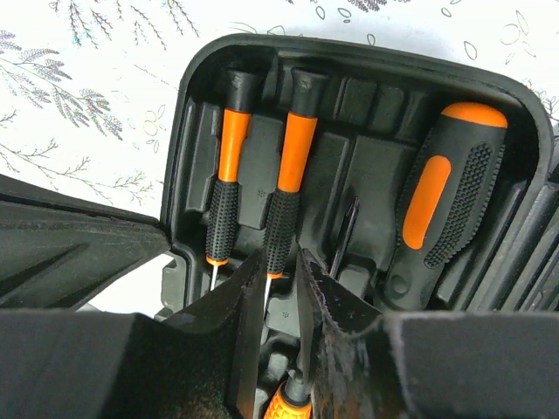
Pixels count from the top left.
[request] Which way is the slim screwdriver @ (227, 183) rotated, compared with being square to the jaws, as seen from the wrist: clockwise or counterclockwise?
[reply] Clockwise
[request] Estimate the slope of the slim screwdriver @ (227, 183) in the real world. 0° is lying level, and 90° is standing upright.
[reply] 0°
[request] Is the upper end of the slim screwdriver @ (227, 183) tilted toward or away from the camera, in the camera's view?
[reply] Toward the camera
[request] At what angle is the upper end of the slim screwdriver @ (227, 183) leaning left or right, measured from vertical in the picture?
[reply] Right by 8°
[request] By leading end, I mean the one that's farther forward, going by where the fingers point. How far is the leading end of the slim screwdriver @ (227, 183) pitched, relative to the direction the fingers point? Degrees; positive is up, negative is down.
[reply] 63
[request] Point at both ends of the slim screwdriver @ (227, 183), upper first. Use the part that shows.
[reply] (243, 71) and (212, 290)
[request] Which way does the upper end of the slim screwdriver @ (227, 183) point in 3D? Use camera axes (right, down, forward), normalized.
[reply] (0.19, -0.90, -0.38)
